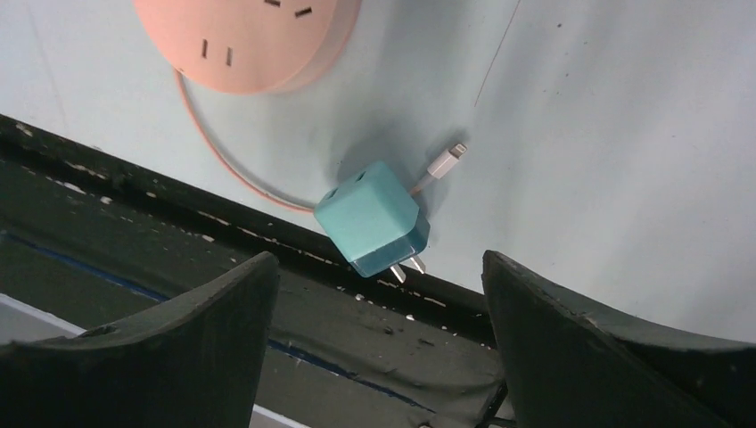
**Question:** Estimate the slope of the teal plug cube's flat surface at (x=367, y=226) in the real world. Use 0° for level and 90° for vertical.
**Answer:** 2°

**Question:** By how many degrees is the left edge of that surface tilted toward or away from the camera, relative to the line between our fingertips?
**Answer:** Away by 12°

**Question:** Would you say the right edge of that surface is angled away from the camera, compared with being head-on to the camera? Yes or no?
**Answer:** No

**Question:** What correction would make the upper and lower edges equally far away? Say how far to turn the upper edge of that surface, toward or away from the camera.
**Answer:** Turn it away from the camera by 23°

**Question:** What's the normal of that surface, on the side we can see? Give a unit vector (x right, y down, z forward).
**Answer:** x=-0.23, y=0.35, z=-0.91

